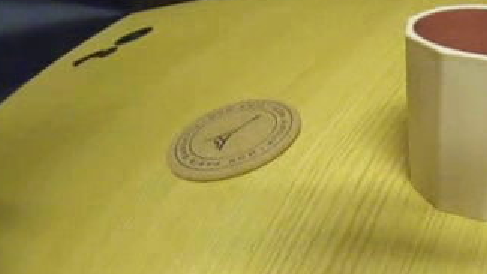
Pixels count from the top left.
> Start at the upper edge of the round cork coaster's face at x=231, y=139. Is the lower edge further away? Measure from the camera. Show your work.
Normal (right, down, forward): (-0.30, -0.78, -0.55)
Result: no
